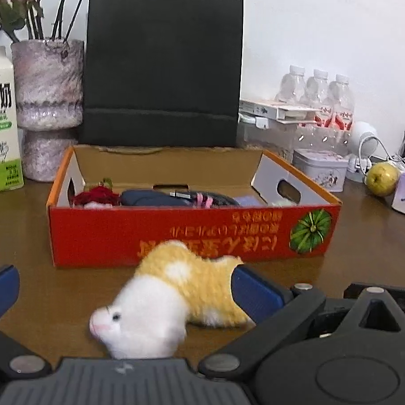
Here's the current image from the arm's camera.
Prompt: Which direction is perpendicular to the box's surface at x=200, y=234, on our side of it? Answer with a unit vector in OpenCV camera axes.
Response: (0.26, 0.45, -0.85)

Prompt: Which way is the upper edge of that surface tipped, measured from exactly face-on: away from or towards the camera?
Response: Towards the camera

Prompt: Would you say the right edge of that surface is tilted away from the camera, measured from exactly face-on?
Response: Yes

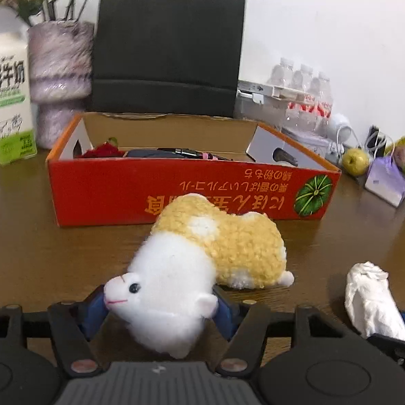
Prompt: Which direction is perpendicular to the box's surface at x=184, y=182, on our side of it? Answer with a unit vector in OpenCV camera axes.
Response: (0.28, 0.55, -0.78)

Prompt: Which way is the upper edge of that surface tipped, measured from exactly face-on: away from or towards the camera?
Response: Towards the camera

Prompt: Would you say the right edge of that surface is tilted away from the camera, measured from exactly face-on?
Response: Yes

